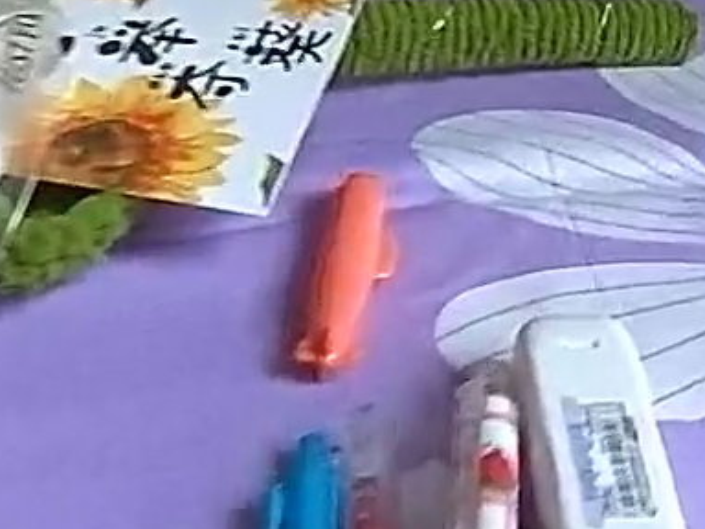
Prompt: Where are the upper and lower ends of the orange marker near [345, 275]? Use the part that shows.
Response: [370, 172] and [321, 378]

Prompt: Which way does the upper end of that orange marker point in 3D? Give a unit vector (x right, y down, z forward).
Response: (0.15, -0.65, 0.75)

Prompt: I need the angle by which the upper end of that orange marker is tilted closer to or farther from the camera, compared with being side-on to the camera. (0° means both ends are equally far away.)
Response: 48 deg farther

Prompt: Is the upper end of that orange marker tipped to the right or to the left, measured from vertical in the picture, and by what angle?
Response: 14 deg right

